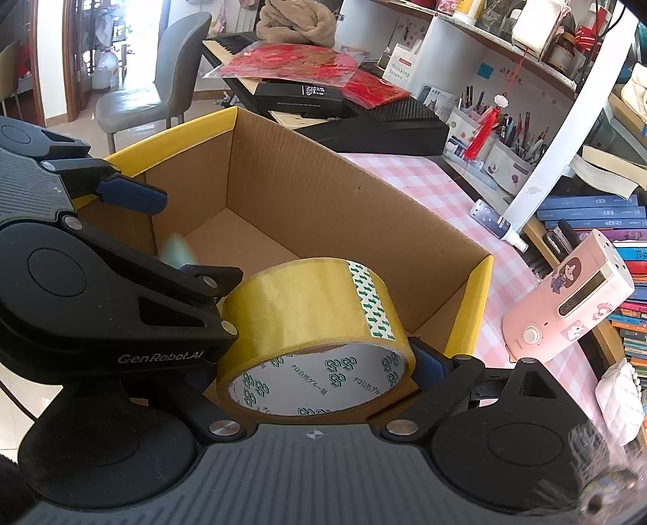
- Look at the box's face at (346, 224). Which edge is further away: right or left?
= Left.
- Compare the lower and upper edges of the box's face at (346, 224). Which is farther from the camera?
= Lower.
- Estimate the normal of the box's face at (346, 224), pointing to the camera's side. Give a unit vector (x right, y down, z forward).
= (-0.52, 0.52, -0.68)
